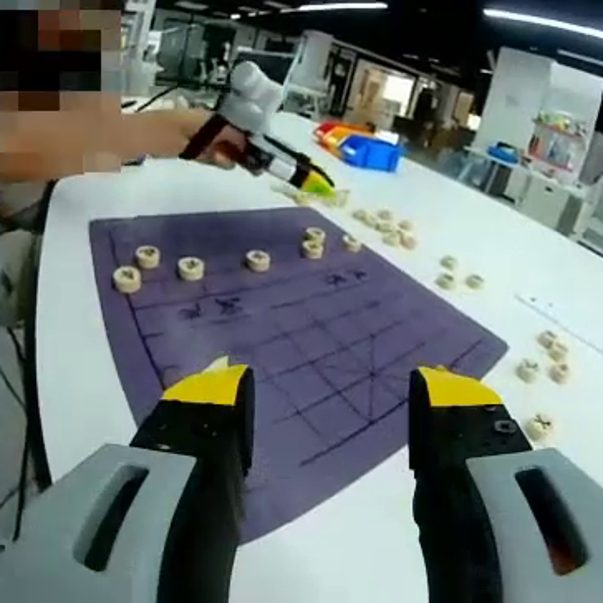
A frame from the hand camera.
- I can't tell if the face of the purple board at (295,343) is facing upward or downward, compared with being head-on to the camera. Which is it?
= Up.
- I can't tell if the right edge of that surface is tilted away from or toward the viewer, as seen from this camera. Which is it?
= Away.
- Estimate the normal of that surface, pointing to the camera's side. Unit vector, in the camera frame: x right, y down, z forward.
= [0.20, -0.78, -0.59]
